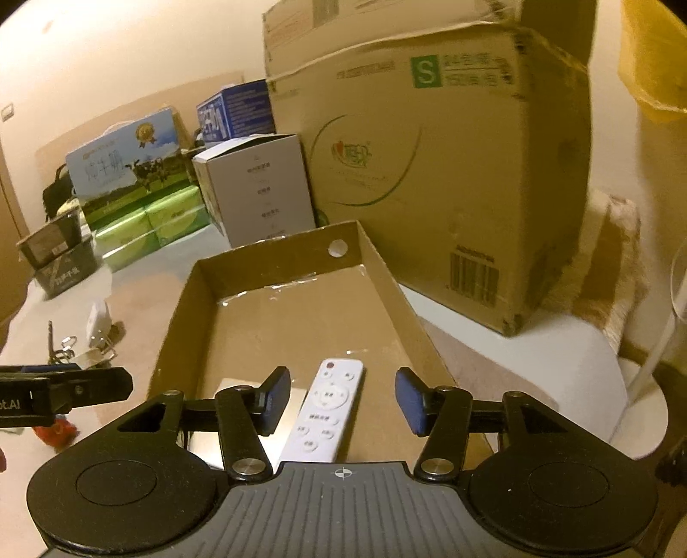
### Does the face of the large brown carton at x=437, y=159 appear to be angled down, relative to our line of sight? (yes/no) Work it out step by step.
Normal (right, down, forward): (-0.77, 0.43, -0.46)
Result: yes

